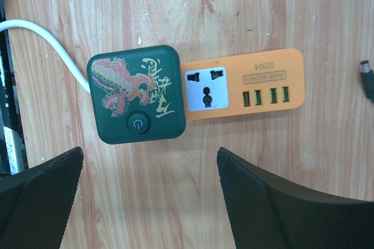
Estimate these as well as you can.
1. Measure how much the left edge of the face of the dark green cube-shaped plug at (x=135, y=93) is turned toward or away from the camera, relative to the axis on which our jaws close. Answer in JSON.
{"direction": "away", "degrees": 4}
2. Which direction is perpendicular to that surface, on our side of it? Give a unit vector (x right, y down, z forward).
x=0.05, y=0.20, z=-0.98
